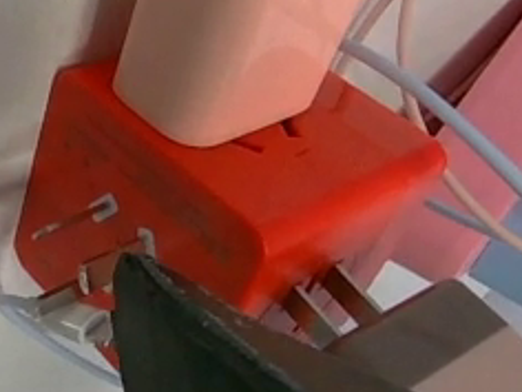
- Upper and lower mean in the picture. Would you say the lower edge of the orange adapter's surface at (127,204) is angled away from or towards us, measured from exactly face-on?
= away
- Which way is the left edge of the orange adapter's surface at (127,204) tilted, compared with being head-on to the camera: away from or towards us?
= away
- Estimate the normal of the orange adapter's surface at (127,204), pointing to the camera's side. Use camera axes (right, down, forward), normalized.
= x=-0.59, y=0.26, z=-0.77
